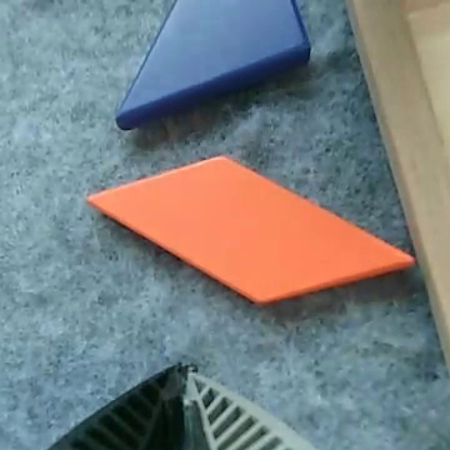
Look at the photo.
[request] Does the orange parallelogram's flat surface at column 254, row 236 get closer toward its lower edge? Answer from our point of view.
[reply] yep
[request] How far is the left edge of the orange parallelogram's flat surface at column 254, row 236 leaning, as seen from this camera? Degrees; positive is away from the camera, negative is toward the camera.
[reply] 5
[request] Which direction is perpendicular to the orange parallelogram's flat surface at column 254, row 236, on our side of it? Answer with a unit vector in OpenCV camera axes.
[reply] x=-0.13, y=-0.17, z=-0.98
